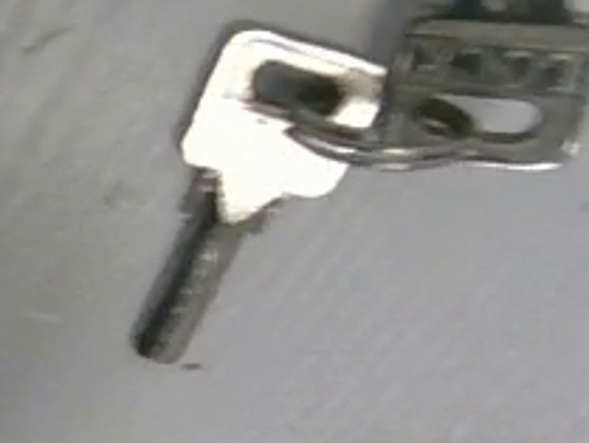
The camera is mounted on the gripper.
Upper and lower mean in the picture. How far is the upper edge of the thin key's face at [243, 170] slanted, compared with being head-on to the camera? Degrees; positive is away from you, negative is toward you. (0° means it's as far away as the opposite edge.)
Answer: -21
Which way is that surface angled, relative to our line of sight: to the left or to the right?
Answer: To the right.
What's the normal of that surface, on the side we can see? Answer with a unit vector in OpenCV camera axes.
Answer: (0.37, 0.37, -0.85)
